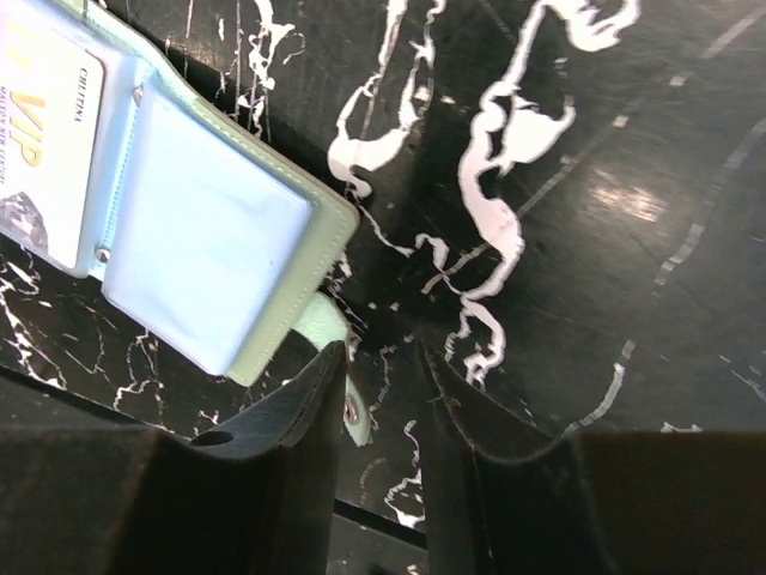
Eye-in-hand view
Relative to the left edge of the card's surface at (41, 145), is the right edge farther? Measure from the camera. No.
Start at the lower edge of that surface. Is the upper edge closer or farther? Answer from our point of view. Closer.
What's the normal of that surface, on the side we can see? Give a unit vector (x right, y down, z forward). x=-0.27, y=0.50, z=-0.82
